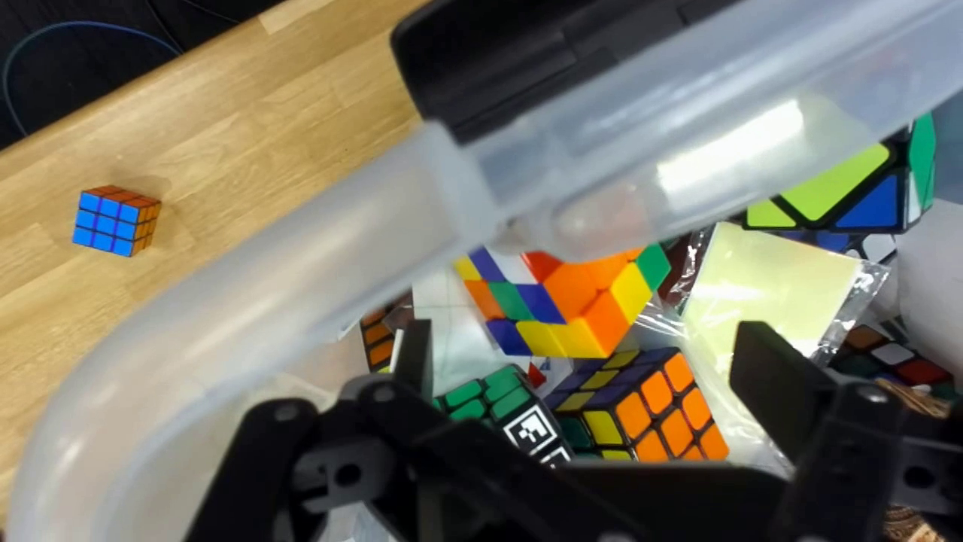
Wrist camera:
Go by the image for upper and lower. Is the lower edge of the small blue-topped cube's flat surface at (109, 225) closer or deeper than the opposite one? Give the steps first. Normal (right, down, forward): [0.18, 0.24, -0.95]
Result: deeper
